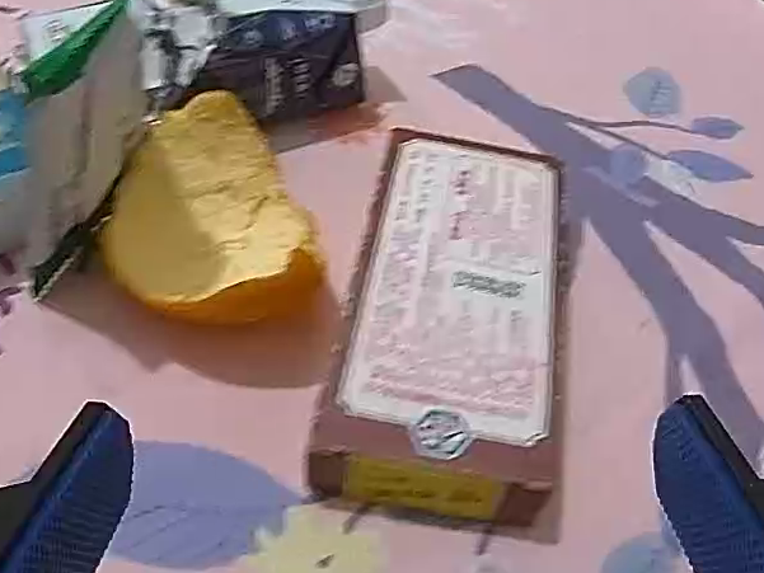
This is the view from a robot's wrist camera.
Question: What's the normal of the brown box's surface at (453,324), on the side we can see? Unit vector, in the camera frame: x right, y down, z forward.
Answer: x=0.10, y=-0.63, z=-0.77

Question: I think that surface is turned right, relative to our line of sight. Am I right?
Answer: Yes

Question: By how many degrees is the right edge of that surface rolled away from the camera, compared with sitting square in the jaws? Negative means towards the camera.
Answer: 6

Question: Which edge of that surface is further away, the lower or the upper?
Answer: Upper

